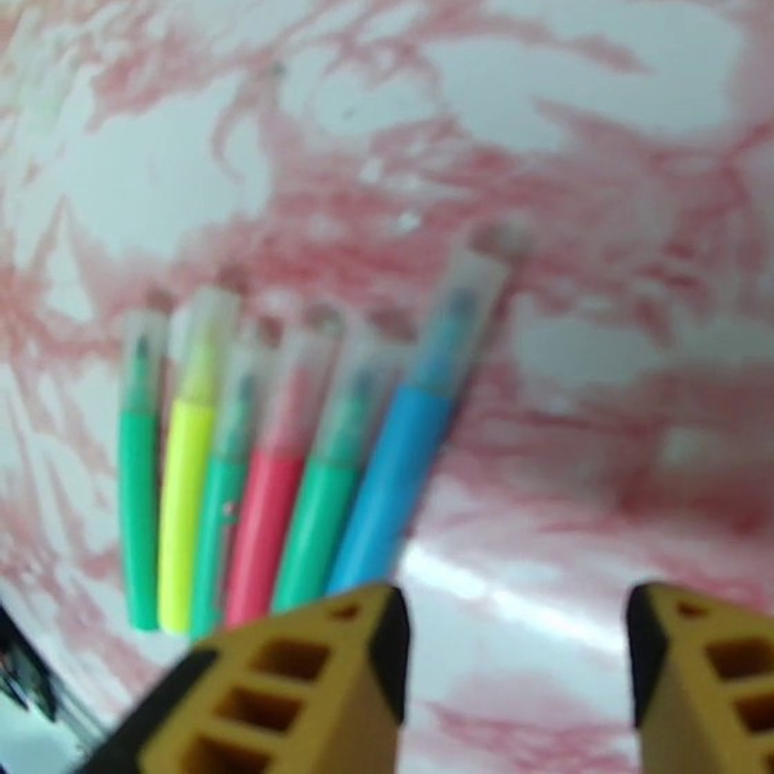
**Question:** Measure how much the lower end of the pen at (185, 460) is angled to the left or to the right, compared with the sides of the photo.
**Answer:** to the left by 8 degrees

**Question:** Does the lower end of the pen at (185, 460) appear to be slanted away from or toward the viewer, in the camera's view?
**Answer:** away from the viewer

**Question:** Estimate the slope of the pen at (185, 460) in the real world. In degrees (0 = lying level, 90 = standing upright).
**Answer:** 2 degrees

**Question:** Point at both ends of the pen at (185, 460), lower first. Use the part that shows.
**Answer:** (172, 632) and (219, 287)

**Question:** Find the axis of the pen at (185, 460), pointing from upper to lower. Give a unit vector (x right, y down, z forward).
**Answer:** x=-0.27, y=0.94, z=0.19

